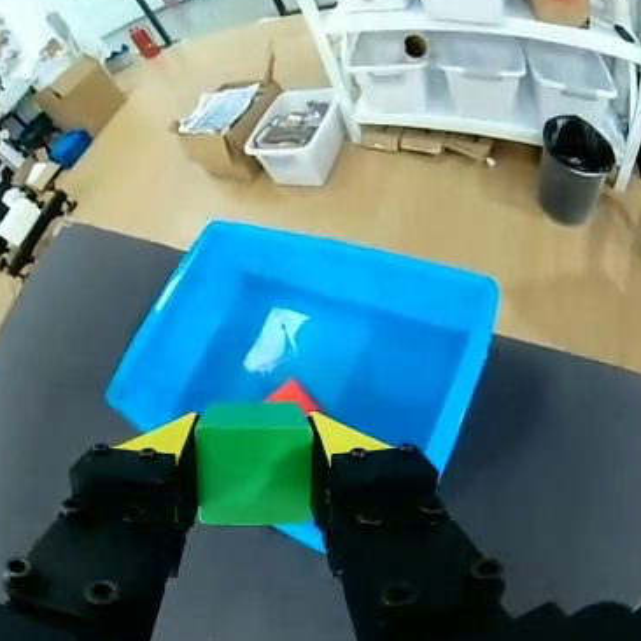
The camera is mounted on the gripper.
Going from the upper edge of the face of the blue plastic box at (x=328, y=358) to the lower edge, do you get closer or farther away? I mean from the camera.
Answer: closer
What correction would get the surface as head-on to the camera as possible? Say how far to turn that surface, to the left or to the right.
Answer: turn it 17° right
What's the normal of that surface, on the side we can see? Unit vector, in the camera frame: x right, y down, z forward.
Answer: x=-0.30, y=-0.39, z=-0.87
